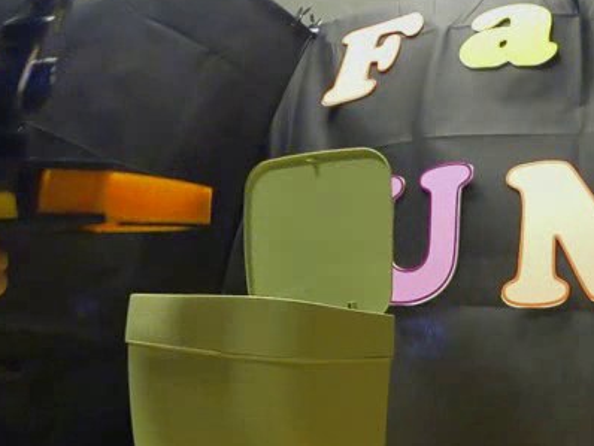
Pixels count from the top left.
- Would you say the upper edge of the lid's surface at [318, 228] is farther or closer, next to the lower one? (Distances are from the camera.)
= farther
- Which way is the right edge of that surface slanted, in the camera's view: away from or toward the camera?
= toward the camera
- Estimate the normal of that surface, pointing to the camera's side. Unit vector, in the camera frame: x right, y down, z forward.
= (-0.53, -0.18, -0.83)
